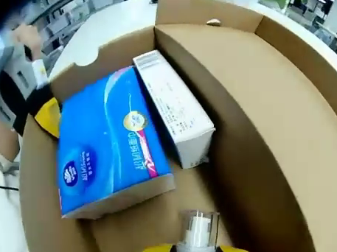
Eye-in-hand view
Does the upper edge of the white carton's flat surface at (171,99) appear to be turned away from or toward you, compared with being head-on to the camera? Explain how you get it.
Normal (right, down, forward): x=-0.18, y=-0.53, z=-0.83
Result: away
